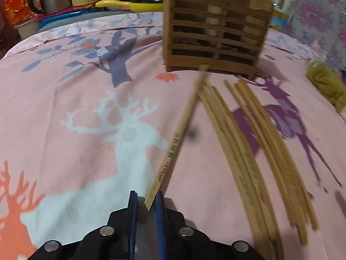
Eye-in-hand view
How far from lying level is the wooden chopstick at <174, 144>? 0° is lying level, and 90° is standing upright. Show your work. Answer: Ends: upper <206, 65>; lower <139, 222>
Axis, lower to upper (right, down, forward): (0.32, -0.69, 0.65)
Up: (0.13, -0.65, -0.75)
Result: 0°
